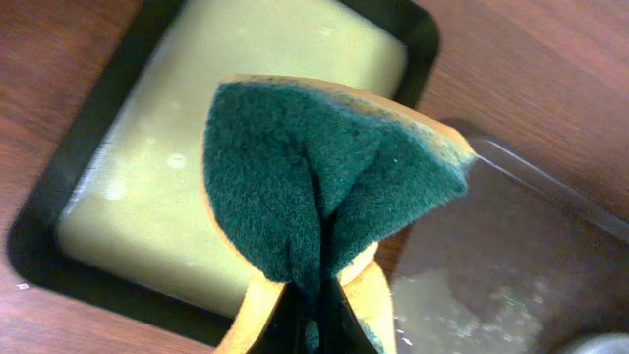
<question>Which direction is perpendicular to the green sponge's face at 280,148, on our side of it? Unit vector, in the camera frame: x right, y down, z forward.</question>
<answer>[-0.03, -0.14, -0.99]</answer>
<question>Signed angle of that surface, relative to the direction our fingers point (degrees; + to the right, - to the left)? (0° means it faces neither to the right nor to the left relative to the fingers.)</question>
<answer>-2</answer>
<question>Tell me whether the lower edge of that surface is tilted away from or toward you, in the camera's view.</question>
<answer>Toward</answer>
